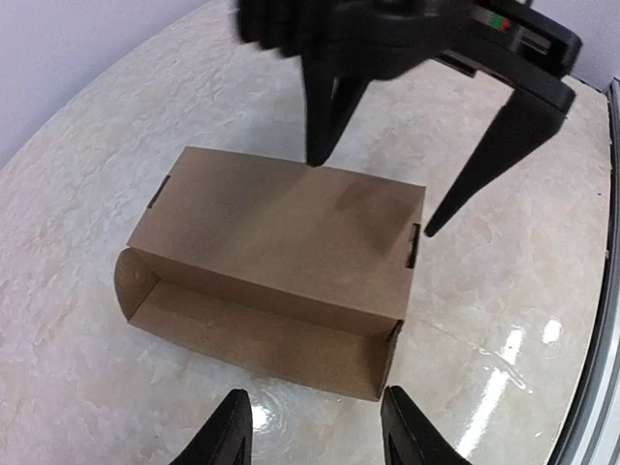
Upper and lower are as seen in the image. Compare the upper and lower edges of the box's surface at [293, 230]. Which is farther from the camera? upper
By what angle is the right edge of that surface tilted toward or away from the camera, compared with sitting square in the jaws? toward by 3°
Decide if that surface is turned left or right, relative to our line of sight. left
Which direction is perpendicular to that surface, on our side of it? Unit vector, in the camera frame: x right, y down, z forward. (-0.08, -0.50, -0.86)
